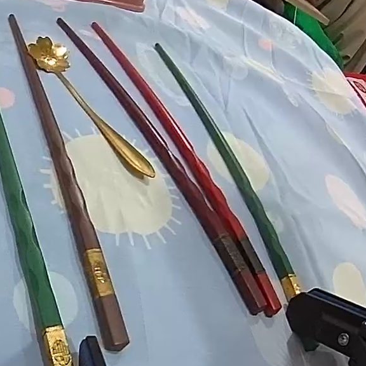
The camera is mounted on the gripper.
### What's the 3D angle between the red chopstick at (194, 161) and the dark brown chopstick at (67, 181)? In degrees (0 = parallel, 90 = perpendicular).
5 degrees

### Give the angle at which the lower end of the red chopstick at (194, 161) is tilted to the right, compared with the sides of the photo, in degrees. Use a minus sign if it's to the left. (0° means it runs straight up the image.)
33

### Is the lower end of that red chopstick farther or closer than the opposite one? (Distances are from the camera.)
Closer

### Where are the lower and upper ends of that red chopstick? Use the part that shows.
(277, 312) and (91, 23)

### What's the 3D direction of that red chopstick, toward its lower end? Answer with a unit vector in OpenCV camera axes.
[0.46, 0.76, -0.46]

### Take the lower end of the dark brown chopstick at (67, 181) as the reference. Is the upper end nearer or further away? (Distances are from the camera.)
Further away

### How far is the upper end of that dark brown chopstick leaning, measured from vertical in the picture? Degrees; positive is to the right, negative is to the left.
-18

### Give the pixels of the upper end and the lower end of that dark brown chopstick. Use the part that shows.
(9, 14) and (118, 350)

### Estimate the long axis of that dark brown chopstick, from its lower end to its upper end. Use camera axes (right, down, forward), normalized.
[-0.39, -0.77, 0.51]

